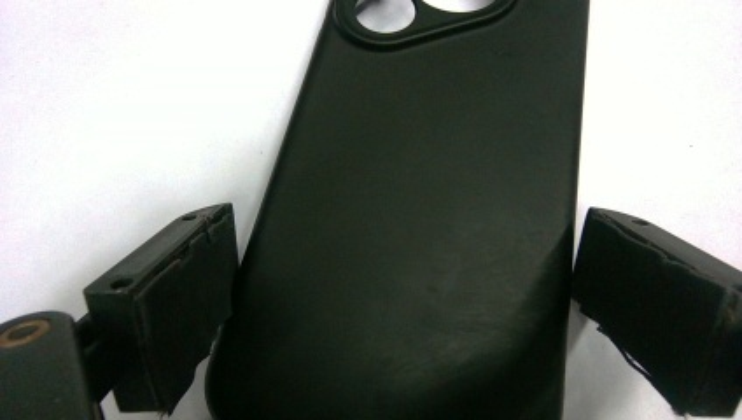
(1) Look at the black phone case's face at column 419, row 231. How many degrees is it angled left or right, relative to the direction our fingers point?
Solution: 4° left
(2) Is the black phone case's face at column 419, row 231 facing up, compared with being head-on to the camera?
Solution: yes
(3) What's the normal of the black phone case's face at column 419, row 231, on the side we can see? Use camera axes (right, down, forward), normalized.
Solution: [-0.06, -0.26, -0.96]
